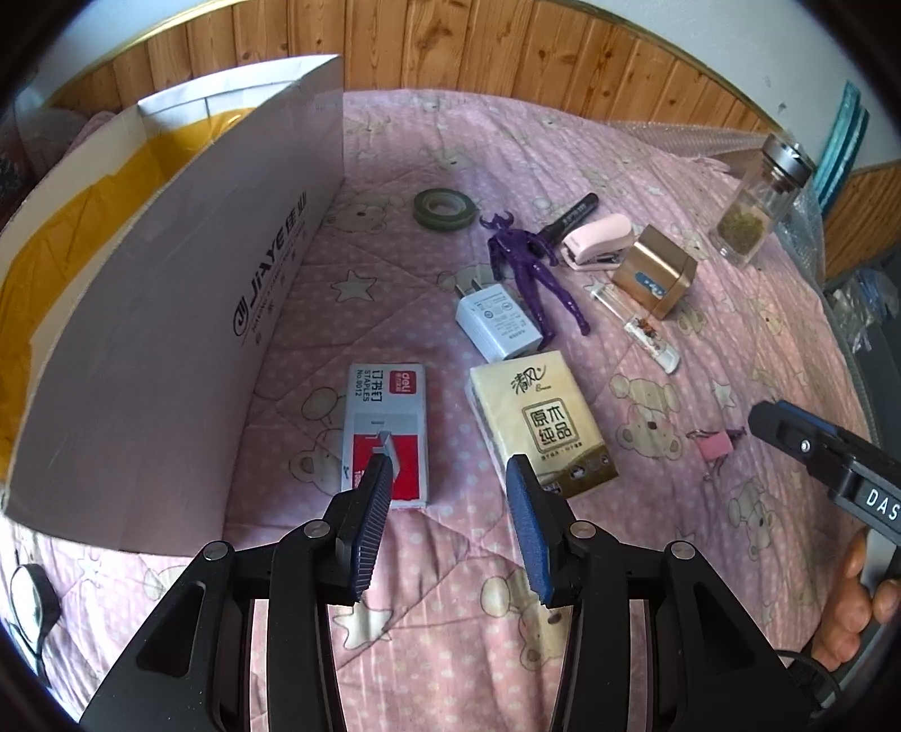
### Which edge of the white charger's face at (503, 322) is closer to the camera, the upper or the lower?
the lower edge

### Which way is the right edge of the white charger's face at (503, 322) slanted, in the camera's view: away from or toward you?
away from me

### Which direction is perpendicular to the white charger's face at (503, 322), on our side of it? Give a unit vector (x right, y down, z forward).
[0.14, -0.46, -0.88]

